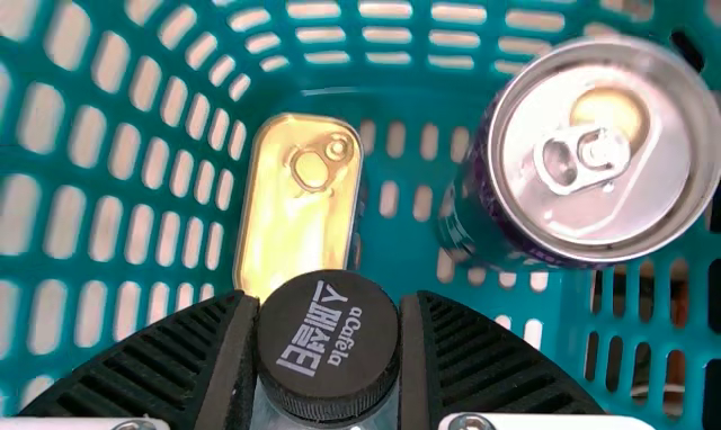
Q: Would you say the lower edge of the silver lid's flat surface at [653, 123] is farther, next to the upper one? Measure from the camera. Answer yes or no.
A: No
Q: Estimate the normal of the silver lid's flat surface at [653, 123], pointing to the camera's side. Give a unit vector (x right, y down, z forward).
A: x=-0.10, y=-0.12, z=-0.99
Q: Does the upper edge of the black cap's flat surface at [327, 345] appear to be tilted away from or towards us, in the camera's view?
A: Away
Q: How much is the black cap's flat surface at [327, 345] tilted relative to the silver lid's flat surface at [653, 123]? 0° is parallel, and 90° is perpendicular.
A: 36 degrees
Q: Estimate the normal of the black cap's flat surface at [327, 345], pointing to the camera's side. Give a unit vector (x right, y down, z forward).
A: x=-0.02, y=-0.68, z=-0.73
